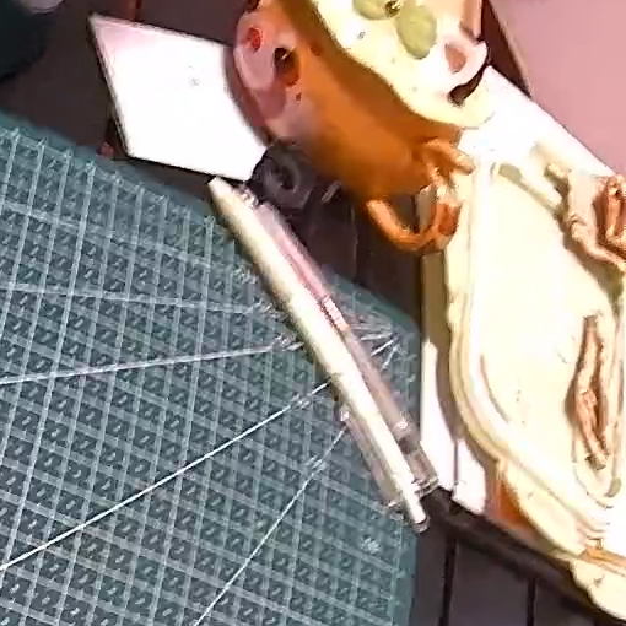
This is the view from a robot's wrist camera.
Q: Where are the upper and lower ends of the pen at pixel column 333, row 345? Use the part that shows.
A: column 219, row 175 and column 428, row 525
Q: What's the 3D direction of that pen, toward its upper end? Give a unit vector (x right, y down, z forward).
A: x=-0.56, y=-0.83, z=0.00
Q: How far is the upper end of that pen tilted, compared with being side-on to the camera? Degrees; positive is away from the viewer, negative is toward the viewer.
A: -2
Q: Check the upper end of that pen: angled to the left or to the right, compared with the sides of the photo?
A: Left
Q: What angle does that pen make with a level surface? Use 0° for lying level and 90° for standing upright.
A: 2 deg
